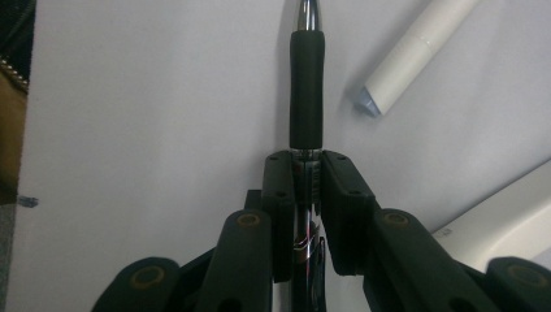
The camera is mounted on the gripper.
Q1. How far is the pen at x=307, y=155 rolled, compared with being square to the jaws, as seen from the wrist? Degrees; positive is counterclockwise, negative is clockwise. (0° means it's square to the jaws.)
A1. 3

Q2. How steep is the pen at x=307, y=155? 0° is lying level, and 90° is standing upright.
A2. 1°

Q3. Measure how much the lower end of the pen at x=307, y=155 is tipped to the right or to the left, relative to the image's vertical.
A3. 1° right

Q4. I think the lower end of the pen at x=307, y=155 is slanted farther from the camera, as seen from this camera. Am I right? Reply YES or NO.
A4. YES

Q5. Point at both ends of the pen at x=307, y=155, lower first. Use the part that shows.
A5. x=311, y=310 and x=302, y=0

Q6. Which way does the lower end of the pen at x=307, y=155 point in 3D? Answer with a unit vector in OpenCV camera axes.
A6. (0.05, 0.98, 0.19)

